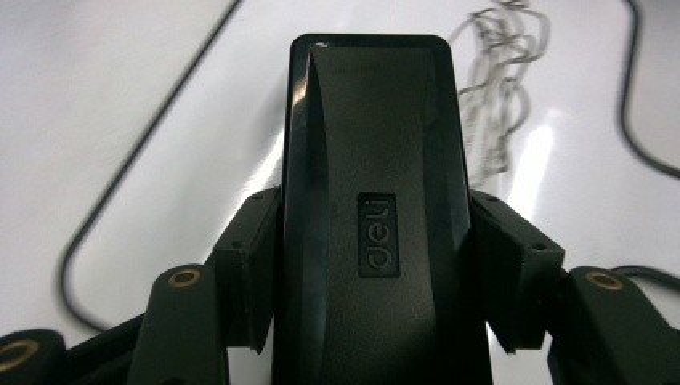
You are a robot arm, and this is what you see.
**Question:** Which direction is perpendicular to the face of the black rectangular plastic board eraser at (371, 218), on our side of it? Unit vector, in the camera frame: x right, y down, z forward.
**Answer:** (0.02, -0.31, -0.95)

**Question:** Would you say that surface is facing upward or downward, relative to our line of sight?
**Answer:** upward

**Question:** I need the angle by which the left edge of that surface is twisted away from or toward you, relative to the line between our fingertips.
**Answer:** 1° toward me

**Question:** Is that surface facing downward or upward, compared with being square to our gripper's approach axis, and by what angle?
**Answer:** 36° upward

